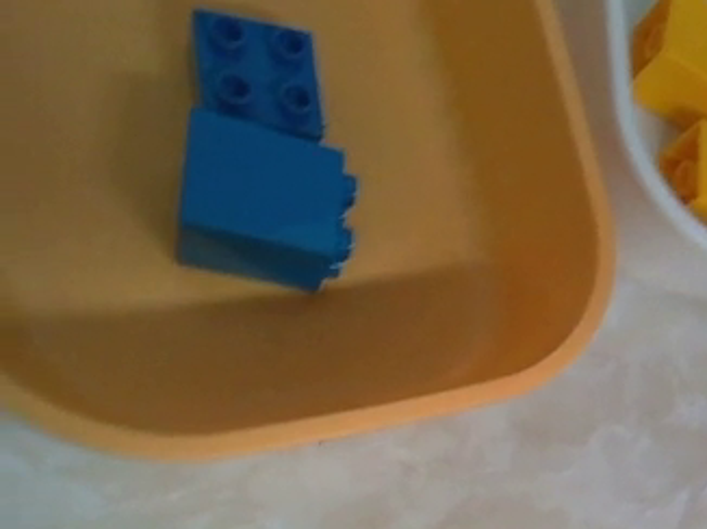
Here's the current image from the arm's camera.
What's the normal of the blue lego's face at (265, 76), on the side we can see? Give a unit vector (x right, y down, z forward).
(0.20, -0.37, -0.91)
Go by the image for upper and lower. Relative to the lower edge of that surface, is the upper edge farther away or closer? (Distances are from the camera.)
Farther away
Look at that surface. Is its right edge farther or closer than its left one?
Farther
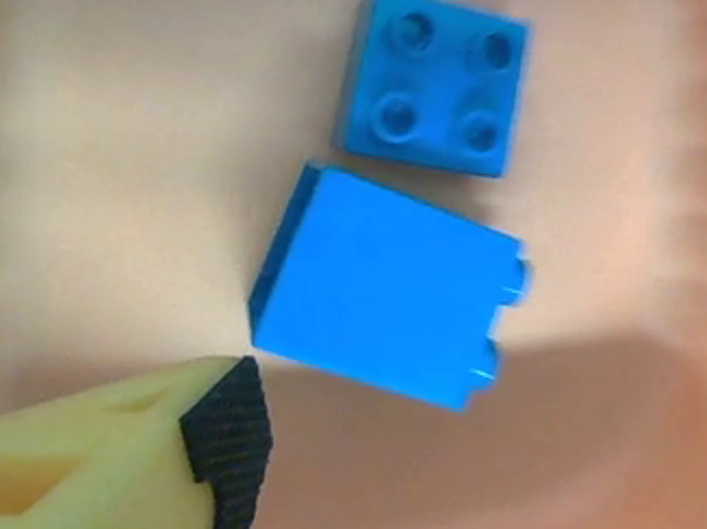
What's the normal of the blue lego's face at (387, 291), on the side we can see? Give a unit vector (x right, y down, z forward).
(0.13, 0.15, -0.98)
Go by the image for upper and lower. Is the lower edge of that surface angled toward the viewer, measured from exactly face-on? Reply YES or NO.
NO
